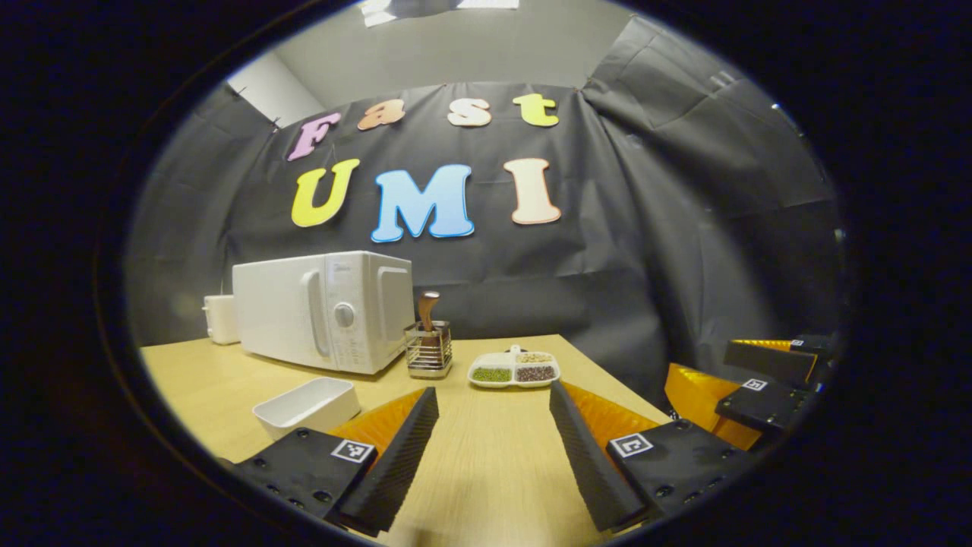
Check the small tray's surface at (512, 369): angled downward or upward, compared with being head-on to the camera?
upward
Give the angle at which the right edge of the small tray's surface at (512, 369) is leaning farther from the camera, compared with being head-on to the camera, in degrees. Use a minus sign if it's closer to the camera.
-6
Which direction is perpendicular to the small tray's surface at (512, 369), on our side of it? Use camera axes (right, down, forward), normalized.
x=-0.08, y=-1.00, z=-0.03
